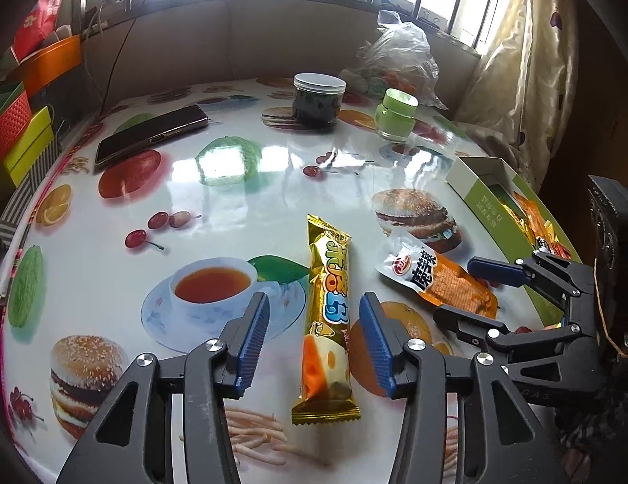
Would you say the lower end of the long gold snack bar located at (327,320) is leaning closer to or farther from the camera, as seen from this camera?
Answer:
Closer
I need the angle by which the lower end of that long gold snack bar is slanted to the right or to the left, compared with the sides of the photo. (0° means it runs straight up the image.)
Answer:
Left by 1 degree
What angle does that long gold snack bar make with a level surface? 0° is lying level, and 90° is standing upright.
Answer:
2 degrees
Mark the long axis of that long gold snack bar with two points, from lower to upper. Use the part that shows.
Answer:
(324,425) and (328,214)
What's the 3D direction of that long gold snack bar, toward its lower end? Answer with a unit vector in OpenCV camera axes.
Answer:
x=-0.04, y=0.78, z=-0.63
